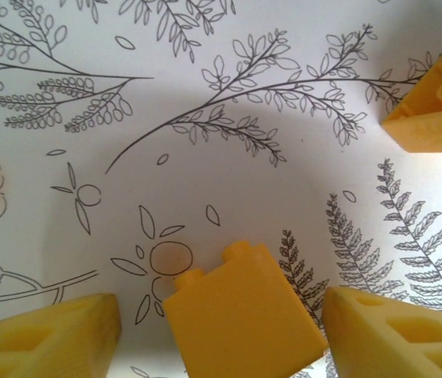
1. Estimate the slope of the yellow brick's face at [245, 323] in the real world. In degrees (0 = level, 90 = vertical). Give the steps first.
Normal (right, down, forward): [-0.14, -0.29, -0.95]
Up: [0.10, 0.11, -0.99]
Result: 27°.
